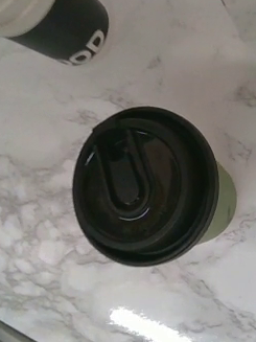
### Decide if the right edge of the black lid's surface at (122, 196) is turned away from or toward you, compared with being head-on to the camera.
Toward me

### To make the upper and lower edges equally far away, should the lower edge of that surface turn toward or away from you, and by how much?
0 degrees

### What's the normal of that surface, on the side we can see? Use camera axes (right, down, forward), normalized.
(-0.47, -0.06, -0.88)

